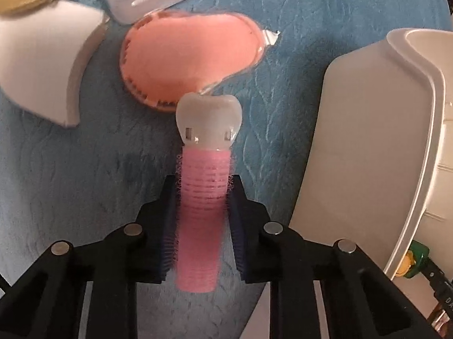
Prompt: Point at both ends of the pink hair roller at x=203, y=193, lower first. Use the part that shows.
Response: x=194, y=293 and x=211, y=93

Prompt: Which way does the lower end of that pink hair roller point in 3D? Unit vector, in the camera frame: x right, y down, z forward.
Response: x=-0.09, y=0.96, z=0.26

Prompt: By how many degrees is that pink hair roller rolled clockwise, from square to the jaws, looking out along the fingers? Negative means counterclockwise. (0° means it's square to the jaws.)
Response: 4

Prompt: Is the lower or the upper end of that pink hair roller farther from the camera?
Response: Lower

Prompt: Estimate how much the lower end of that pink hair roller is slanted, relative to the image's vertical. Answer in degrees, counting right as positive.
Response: -5

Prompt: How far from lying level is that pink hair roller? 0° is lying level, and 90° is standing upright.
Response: 0°

